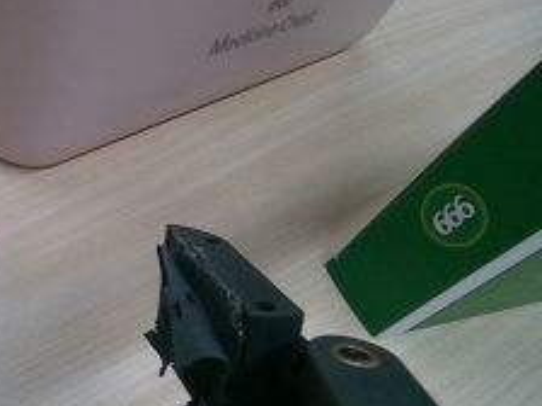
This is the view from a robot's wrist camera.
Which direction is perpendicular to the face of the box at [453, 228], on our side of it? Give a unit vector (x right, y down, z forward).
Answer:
x=-0.76, y=0.18, z=-0.62
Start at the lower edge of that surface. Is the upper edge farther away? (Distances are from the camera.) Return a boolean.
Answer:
false
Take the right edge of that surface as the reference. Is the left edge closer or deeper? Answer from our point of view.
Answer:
deeper
